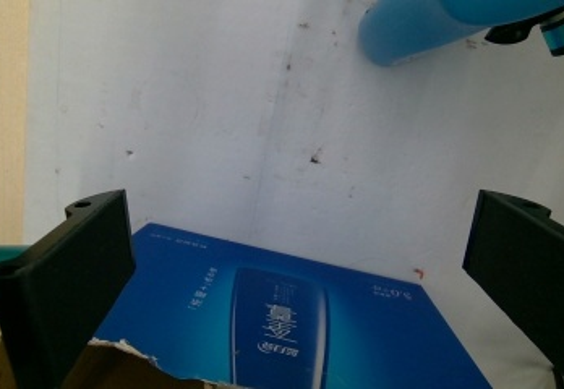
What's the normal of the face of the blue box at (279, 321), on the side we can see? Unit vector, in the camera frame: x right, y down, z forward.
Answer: [0.23, -0.95, -0.23]
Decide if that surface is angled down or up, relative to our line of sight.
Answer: Up.
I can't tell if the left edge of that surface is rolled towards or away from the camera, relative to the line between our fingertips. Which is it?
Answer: Towards.
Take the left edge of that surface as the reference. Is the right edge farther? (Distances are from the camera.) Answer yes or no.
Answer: Yes.
